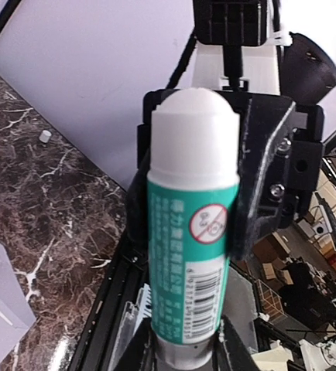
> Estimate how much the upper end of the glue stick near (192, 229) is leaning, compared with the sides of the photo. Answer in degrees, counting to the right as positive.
2
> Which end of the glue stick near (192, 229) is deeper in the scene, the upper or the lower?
lower
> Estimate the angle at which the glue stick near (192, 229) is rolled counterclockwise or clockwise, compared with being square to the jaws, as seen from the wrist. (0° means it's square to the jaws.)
CW by 2°
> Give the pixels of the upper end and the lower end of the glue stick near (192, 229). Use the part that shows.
(196, 88) and (184, 369)
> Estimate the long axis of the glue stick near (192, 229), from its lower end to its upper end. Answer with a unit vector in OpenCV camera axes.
[0.00, -0.95, -0.30]
